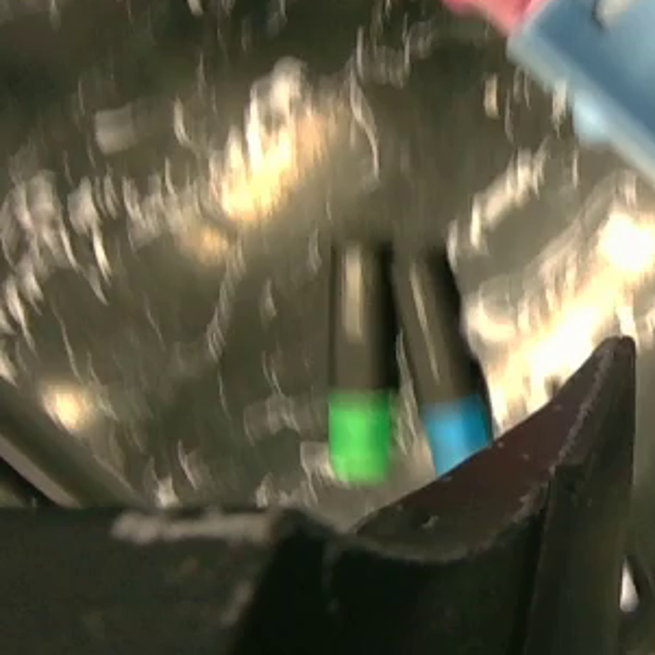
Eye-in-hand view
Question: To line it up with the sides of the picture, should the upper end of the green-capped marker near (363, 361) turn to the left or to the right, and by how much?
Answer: 0 degrees

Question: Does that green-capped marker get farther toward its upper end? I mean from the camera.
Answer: nope

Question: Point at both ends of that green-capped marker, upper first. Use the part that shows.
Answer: (364, 242) and (364, 484)

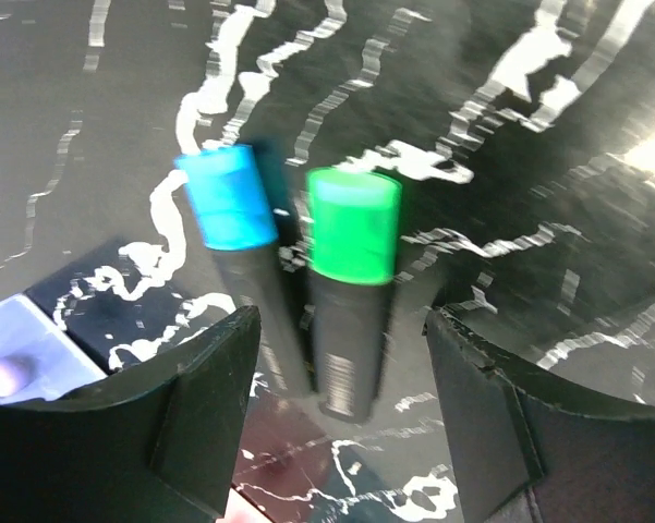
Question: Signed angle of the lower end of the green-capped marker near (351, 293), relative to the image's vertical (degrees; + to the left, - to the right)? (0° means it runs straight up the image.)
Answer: 3

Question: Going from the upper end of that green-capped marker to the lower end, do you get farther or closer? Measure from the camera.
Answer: farther

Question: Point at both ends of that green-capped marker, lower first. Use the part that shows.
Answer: (345, 421) and (356, 168)

